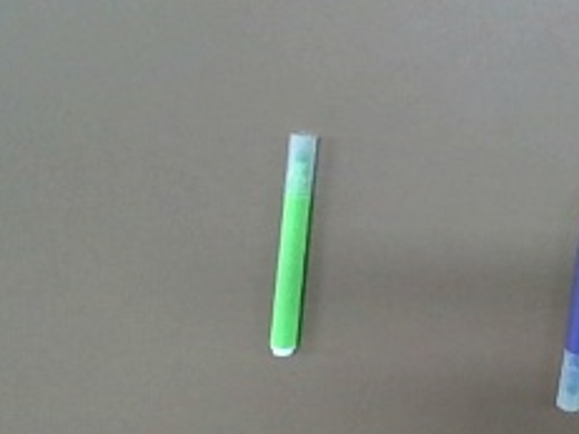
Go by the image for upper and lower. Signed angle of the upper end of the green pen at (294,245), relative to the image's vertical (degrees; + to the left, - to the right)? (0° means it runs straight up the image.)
-5
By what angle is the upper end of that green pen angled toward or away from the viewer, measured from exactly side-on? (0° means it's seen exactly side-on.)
Toward by 12°
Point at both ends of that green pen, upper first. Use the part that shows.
(304,133) and (283,357)
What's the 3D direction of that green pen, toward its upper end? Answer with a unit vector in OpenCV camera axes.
x=0.09, y=-0.98, z=-0.18
